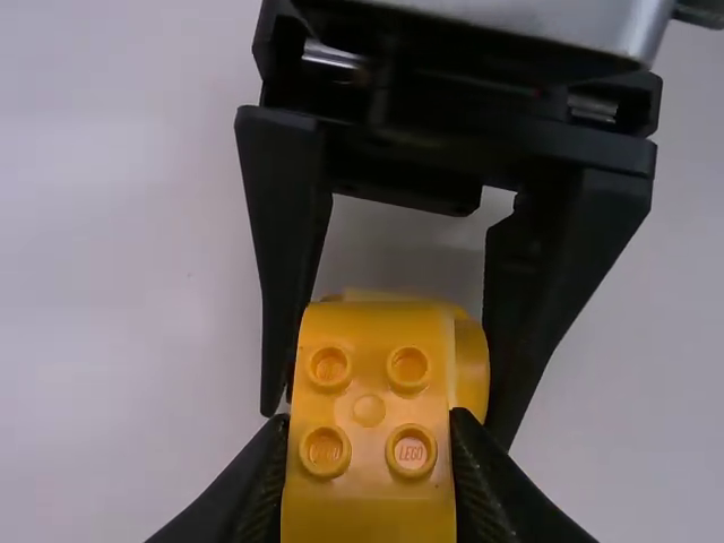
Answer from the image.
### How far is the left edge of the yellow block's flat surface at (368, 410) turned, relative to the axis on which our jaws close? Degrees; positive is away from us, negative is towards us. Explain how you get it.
Normal (right, down, forward): [-0.05, -0.52, -0.85]
Line between the fingertips: [1.00, -0.01, -0.03]
Result: 1

